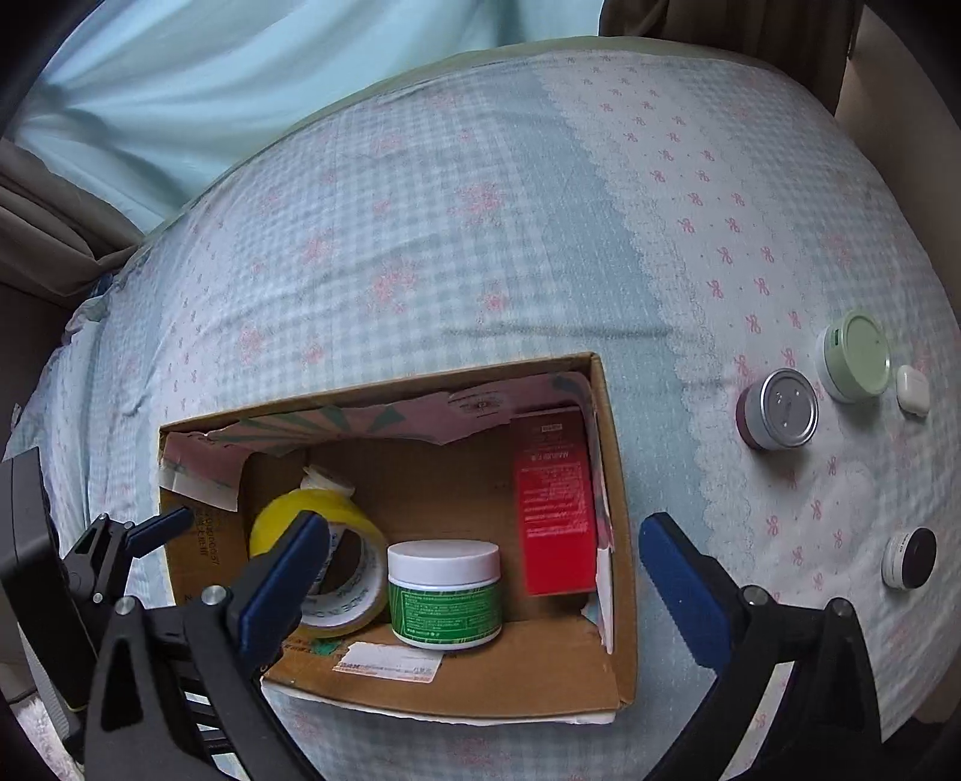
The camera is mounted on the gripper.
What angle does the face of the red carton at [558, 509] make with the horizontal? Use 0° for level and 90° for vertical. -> 2°
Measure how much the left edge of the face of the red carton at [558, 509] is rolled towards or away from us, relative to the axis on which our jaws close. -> away by 13°
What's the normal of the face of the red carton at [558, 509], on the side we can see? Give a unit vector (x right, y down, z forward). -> [-0.22, -0.24, -0.95]
